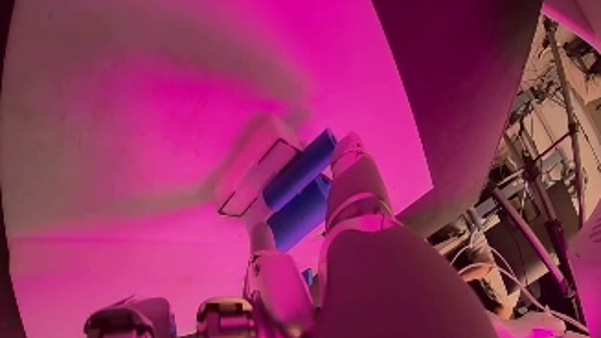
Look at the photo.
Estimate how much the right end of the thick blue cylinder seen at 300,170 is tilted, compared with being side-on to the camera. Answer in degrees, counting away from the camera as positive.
-23
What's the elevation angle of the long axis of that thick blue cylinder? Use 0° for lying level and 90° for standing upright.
2°
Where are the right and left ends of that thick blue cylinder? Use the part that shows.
335,138 and 267,204
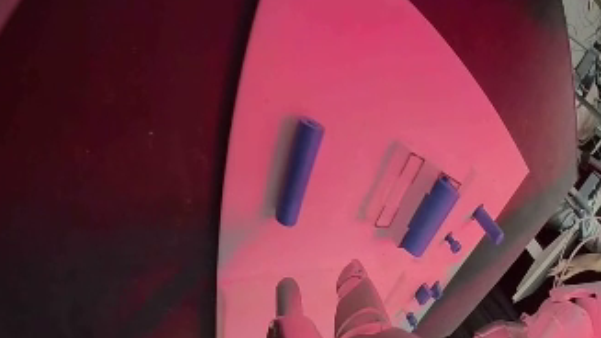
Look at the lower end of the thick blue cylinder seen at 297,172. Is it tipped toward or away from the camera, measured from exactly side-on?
away
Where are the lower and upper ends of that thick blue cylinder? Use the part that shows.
284,225 and 312,120
